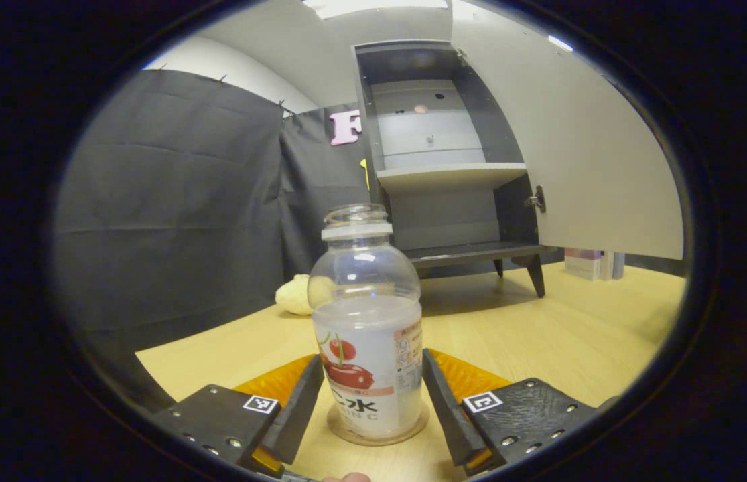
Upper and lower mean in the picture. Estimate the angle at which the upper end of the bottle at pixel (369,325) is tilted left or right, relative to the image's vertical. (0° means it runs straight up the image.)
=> 9 degrees left.
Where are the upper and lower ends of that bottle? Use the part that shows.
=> (351,204) and (389,441)
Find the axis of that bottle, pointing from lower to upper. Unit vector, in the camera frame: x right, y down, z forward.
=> [-0.14, -0.99, 0.09]
